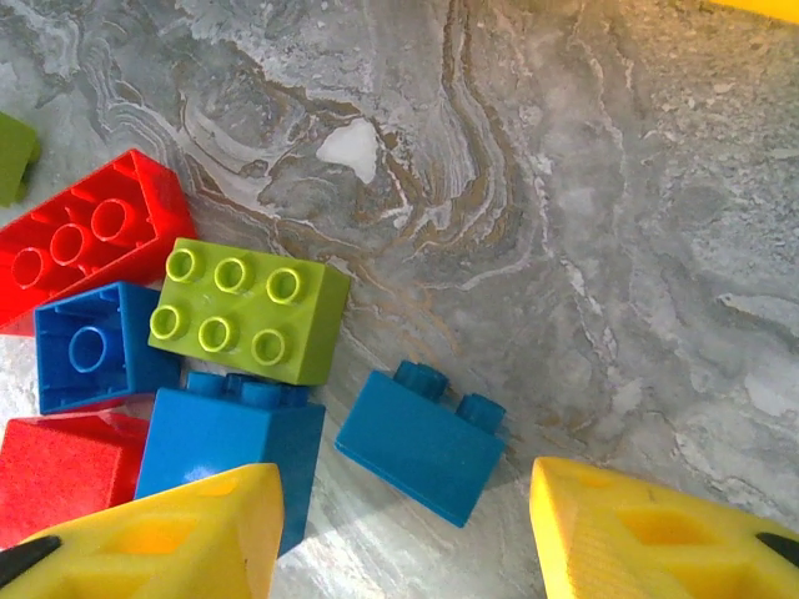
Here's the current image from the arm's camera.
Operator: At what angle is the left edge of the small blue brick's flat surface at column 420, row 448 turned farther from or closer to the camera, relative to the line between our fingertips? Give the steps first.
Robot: Normal (right, down, forward): (-0.23, -0.16, -0.96)
Line between the fingertips: (1.00, -0.02, -0.01)
Result: 12 degrees farther
